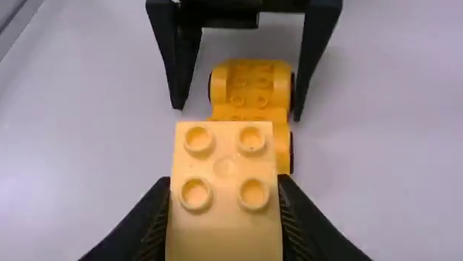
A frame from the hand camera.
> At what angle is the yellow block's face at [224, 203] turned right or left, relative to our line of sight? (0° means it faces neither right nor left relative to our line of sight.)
2 degrees left
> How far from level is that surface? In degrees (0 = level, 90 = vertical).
9 degrees
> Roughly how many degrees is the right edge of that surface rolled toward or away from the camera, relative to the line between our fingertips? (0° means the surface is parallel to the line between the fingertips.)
2 degrees toward the camera
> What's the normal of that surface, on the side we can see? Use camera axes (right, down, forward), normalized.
(-0.02, -0.36, -0.93)
